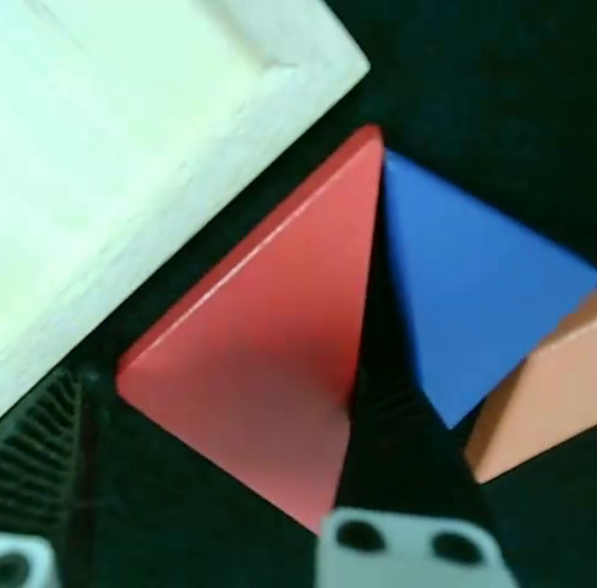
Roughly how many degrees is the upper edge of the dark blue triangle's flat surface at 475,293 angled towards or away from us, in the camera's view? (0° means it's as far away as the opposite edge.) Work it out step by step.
Normal (right, down, forward): [0.12, 0.47, -0.87]
Result: towards us by 30°
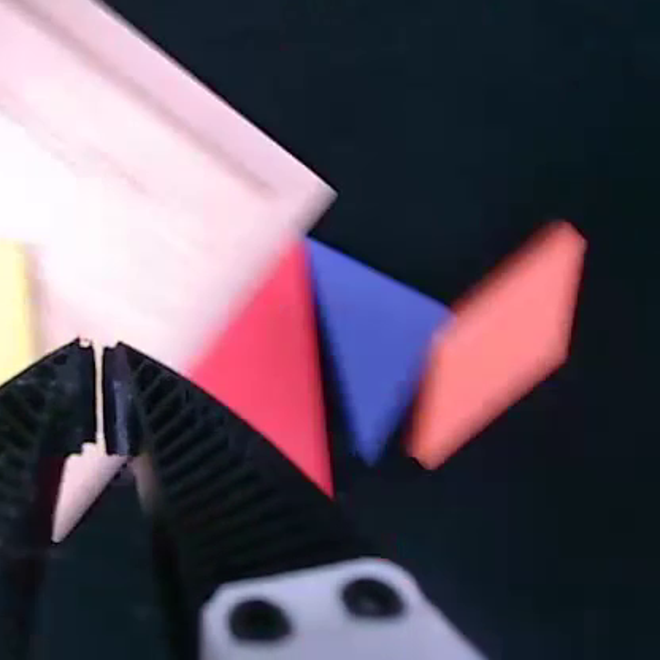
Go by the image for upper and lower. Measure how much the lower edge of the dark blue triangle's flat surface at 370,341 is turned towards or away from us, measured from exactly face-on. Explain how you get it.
Normal (right, down, forward): [0.30, 0.19, -0.94]
Result: away from us by 12°
